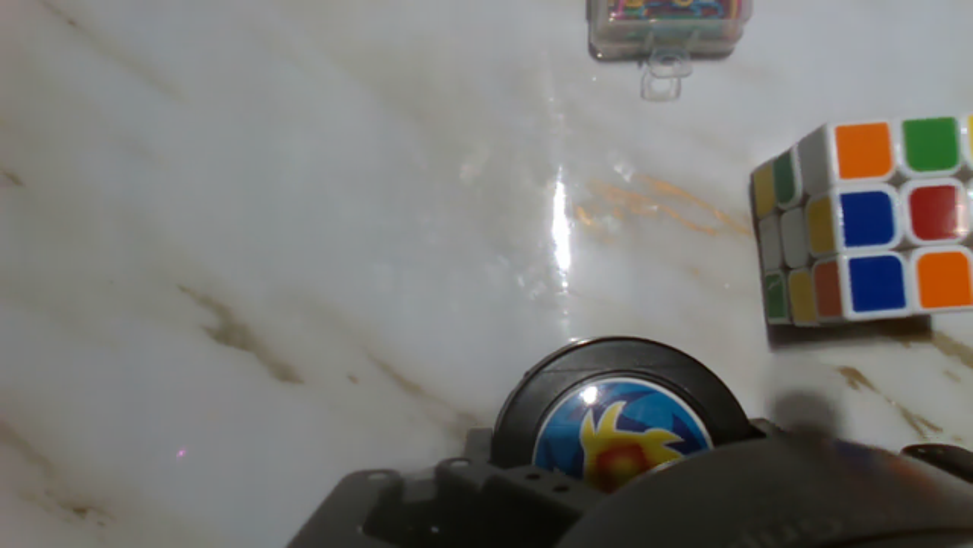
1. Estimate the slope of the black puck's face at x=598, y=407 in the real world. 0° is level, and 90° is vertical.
11°
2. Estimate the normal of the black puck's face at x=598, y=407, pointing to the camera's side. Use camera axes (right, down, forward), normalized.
[-0.10, -0.26, -0.96]
